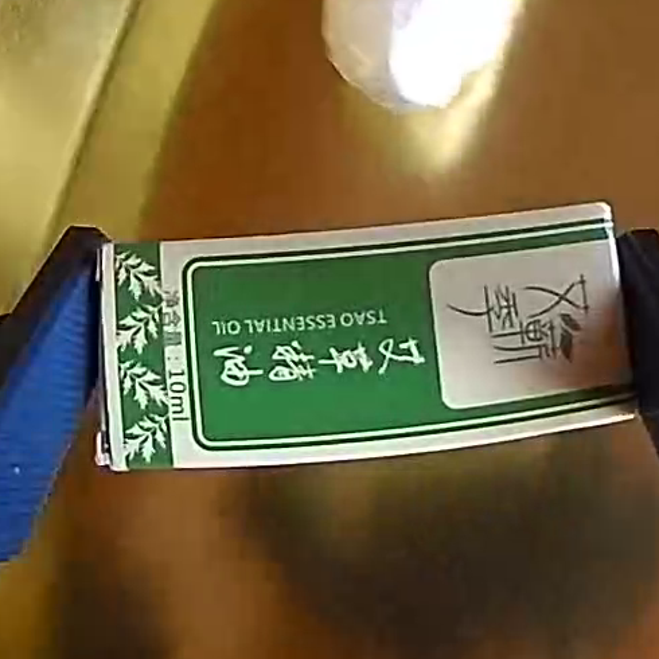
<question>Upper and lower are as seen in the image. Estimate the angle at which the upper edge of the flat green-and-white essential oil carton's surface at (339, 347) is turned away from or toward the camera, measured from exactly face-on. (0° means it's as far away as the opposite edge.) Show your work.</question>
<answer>Normal (right, down, forward): (-0.01, -0.04, -1.00)
Result: away from the camera by 1 degree</answer>
